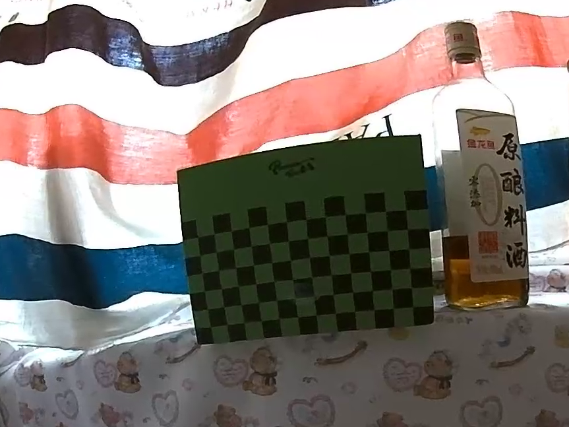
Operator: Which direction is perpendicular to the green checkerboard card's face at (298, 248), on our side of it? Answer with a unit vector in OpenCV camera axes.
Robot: [-0.22, -0.05, -0.97]
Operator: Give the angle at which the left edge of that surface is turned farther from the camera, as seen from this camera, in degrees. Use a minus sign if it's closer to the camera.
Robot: 11
